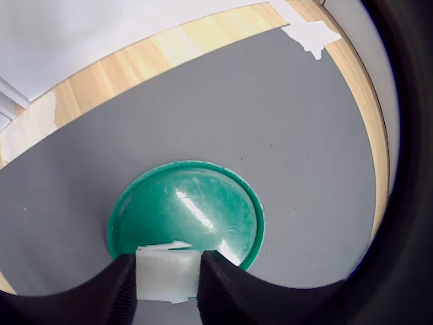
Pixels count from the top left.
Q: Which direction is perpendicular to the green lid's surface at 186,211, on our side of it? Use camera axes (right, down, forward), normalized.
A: (0.19, -0.15, -0.97)
